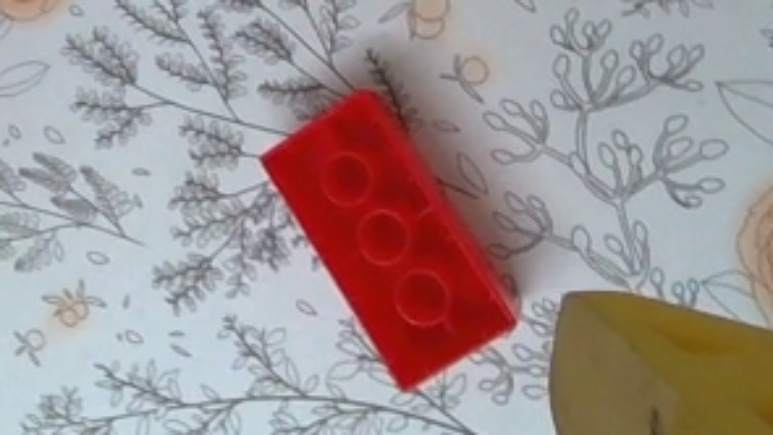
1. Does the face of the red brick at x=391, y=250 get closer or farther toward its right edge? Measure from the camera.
closer
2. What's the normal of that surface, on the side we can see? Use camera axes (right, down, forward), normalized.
x=-0.20, y=0.08, z=-0.98
